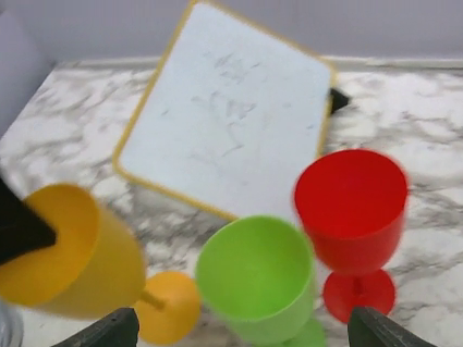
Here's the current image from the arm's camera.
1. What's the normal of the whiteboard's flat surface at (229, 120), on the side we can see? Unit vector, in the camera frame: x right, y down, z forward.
x=0.31, y=-0.54, z=-0.78
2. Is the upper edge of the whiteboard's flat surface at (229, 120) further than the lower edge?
Yes.
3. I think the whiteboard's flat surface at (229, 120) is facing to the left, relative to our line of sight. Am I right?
No.
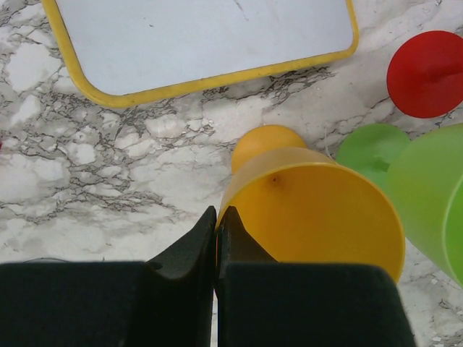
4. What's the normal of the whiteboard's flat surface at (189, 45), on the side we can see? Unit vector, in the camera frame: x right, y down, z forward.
x=0.45, y=-0.04, z=-0.89
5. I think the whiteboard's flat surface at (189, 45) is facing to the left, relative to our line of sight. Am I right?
No.
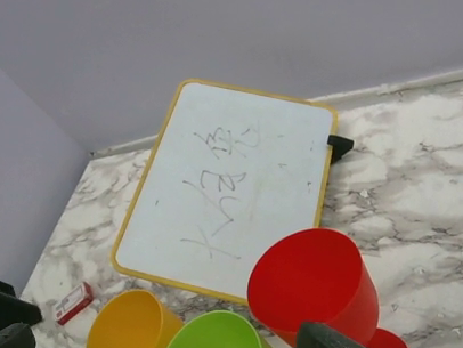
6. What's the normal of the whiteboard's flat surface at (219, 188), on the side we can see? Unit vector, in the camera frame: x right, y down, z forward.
x=0.08, y=-0.62, z=-0.78
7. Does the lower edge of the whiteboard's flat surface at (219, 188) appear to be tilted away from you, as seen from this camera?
No.
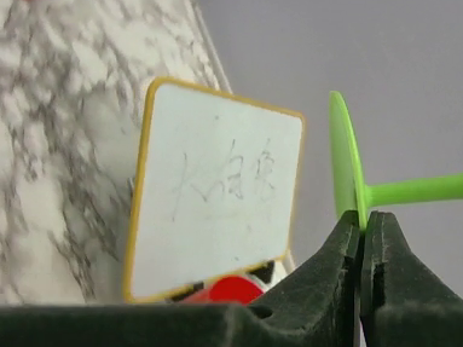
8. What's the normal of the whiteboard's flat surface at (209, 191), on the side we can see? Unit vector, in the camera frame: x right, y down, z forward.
x=0.81, y=0.14, z=-0.56
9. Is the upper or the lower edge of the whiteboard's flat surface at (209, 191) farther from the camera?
Lower.
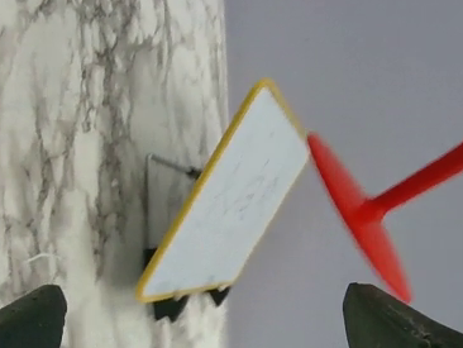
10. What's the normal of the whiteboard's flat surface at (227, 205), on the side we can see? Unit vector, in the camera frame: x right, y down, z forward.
x=0.81, y=0.49, z=-0.32
